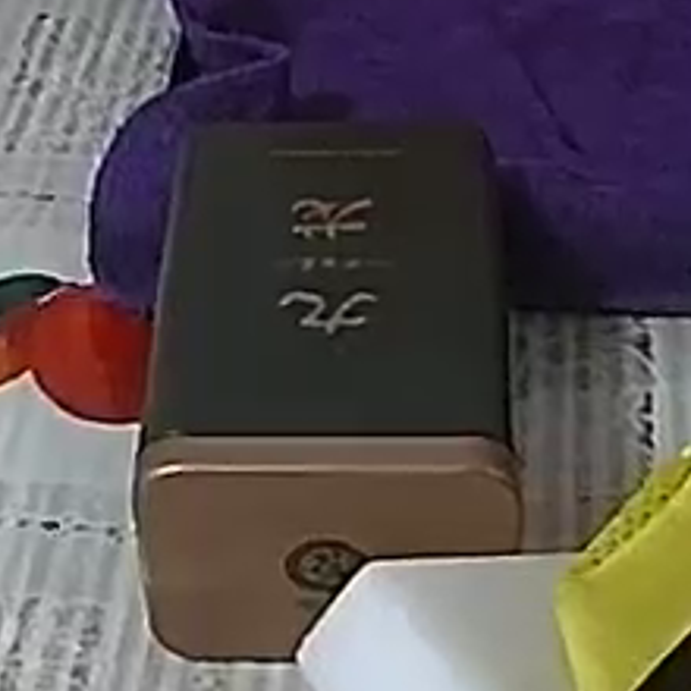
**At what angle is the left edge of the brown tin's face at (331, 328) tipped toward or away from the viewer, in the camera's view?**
3 degrees away

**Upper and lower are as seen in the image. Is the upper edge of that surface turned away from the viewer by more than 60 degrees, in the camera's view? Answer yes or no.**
no

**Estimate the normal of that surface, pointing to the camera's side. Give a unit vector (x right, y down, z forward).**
[-0.03, -0.73, -0.68]

